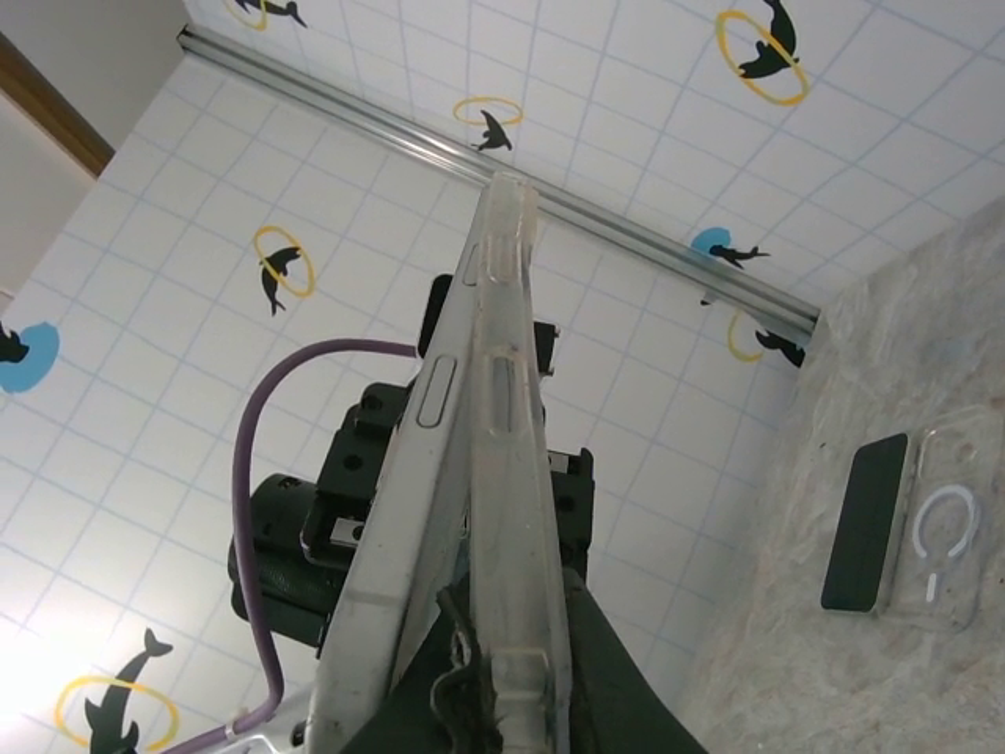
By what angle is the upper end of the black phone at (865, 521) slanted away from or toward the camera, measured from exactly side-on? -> Away by 18°.
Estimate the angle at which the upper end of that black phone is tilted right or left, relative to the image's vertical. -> Right by 12°.
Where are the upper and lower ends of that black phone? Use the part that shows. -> (885, 430) and (844, 615)
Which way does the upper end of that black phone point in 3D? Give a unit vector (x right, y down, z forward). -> x=0.40, y=-0.86, z=0.33
